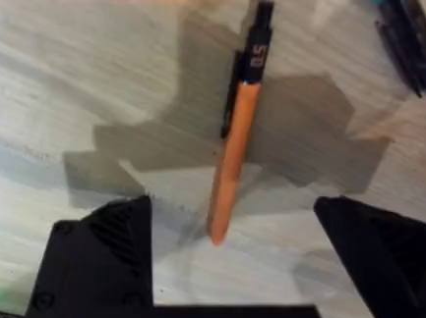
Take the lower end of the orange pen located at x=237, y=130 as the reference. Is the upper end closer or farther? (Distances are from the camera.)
closer
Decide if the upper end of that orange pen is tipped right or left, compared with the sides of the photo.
right
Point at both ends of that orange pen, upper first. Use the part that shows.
x=264, y=1 and x=214, y=244
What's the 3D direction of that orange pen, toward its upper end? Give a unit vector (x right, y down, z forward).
x=0.13, y=-0.81, z=-0.57
